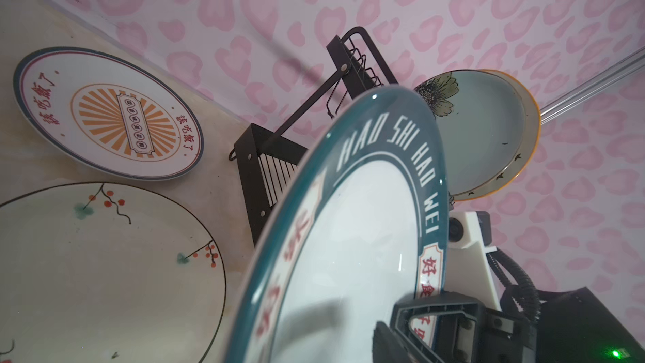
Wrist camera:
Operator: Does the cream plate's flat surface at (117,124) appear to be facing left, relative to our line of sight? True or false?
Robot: False
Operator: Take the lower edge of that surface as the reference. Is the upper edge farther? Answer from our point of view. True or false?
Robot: True
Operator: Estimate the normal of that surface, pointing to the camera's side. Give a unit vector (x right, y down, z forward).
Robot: [0.73, -0.51, -0.45]
